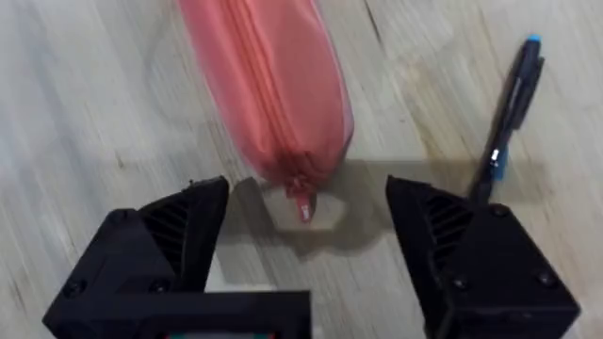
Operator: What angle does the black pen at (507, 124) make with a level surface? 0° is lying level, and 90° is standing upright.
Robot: 1 degree.
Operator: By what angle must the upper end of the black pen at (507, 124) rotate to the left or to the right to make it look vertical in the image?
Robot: Turn it left by 20 degrees.
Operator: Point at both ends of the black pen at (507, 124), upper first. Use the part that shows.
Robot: (539, 35) and (478, 203)
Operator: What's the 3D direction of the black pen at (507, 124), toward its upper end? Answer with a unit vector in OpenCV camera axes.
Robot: [0.29, -0.95, -0.12]
